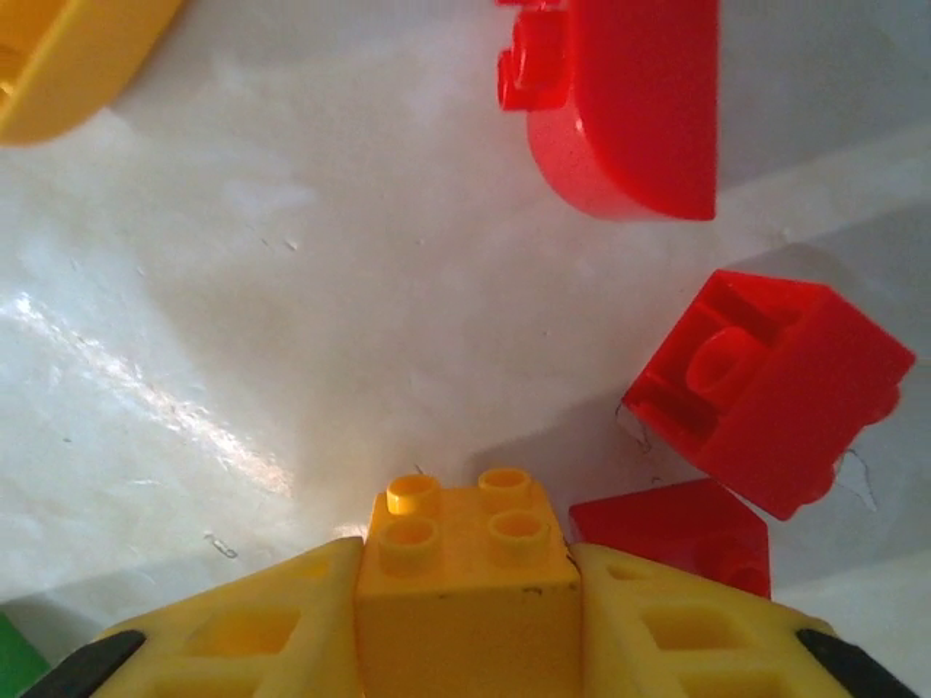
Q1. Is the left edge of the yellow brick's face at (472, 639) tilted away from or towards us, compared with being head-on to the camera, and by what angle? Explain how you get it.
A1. Normal (right, down, forward): (0.06, 0.20, -0.98)
Result: Towards us by 5 degrees

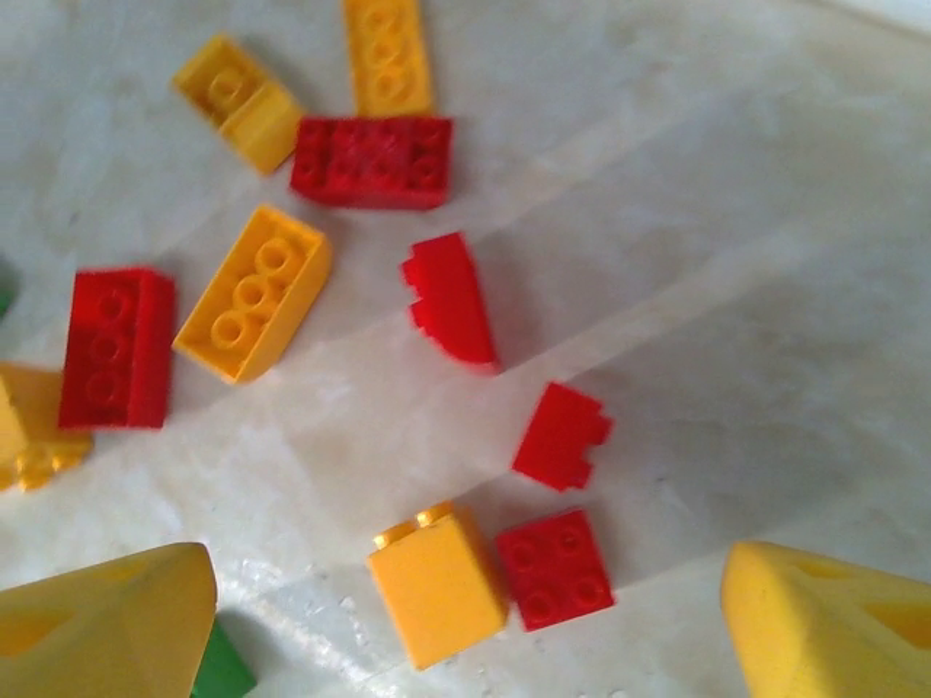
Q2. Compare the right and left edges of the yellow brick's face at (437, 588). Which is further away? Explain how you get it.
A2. Normal (right, down, forward): (-0.13, -0.18, -0.97)
Result: The left edge

